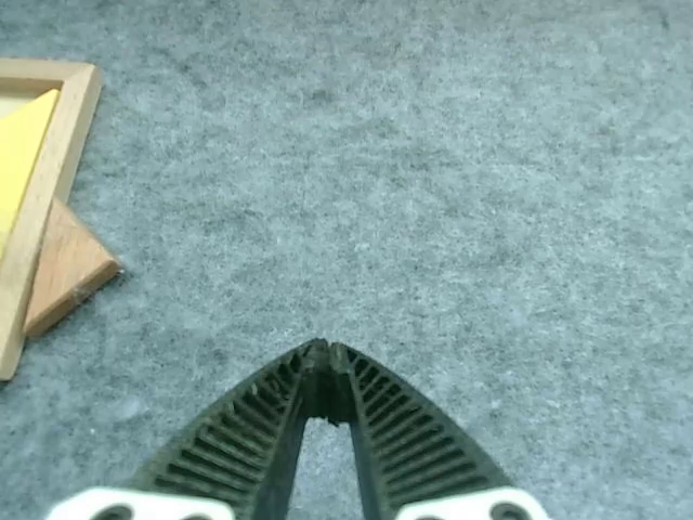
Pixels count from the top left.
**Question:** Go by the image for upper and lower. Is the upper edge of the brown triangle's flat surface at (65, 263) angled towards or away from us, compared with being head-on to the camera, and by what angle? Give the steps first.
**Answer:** Normal (right, down, forward): (-0.02, -0.36, -0.93)
Result: 24° away

